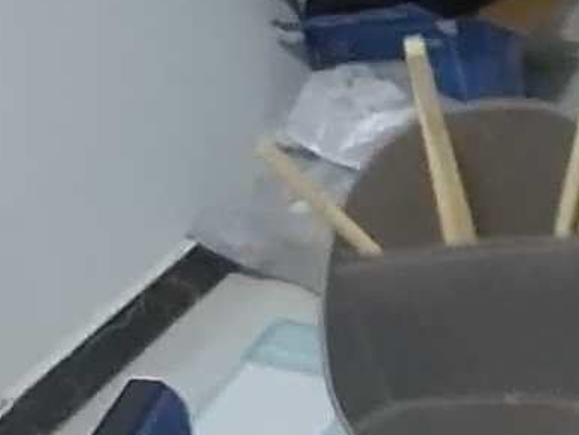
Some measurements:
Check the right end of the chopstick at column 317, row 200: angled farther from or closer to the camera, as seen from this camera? farther
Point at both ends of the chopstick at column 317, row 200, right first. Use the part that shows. column 375, row 256 and column 259, row 144
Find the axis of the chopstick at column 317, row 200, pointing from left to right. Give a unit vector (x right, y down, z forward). x=0.72, y=0.67, z=0.17
